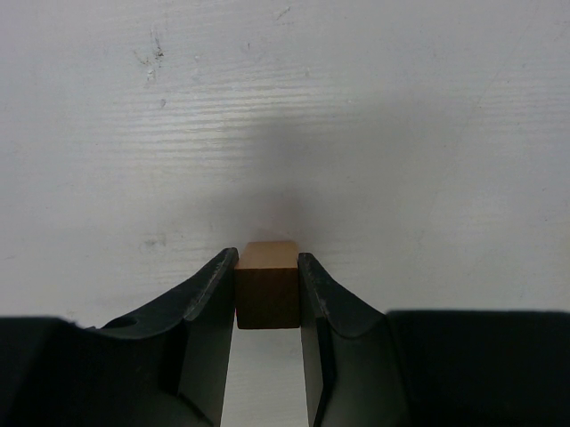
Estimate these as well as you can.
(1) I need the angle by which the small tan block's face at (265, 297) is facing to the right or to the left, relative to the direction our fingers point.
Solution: 2 degrees left
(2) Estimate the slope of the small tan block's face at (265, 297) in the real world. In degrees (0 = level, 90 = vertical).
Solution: 5 degrees
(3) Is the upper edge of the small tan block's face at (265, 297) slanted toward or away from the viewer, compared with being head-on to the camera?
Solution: toward
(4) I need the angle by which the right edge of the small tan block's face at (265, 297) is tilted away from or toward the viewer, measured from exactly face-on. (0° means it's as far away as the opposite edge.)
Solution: 4 degrees toward
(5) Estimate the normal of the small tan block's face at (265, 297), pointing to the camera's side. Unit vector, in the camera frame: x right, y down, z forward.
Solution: x=-0.02, y=0.13, z=-0.99
